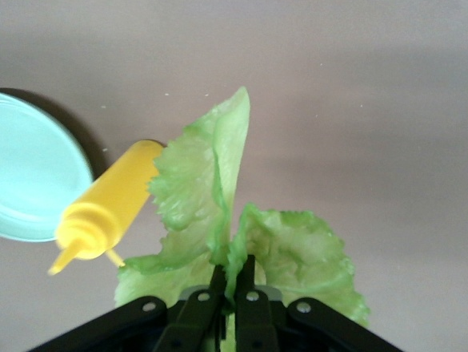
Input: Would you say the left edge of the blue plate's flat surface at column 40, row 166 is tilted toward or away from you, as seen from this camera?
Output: away
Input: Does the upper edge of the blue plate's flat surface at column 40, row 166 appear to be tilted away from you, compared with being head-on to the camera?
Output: no
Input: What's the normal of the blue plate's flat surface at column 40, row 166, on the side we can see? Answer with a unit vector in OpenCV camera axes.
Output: [-0.14, 0.49, -0.86]
